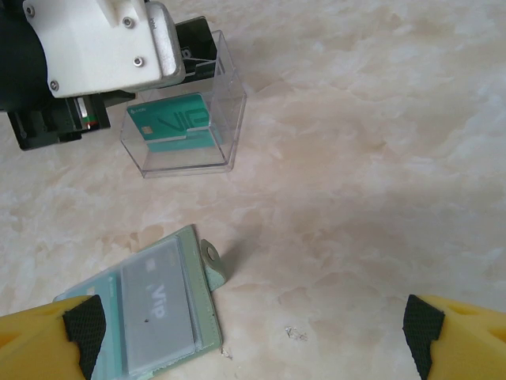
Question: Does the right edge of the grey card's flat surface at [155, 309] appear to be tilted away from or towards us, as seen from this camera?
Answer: towards us

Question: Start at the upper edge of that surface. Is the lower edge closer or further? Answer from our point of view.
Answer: closer

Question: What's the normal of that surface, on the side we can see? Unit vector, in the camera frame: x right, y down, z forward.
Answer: (-0.34, -0.46, -0.82)

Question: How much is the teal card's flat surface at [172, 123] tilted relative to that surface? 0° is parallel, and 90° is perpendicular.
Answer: 70 degrees

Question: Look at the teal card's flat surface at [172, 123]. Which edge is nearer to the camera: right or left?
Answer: the right edge

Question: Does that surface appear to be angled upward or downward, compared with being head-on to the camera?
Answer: downward

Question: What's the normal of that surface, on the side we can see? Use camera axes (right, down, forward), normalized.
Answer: (-0.25, 0.68, -0.69)

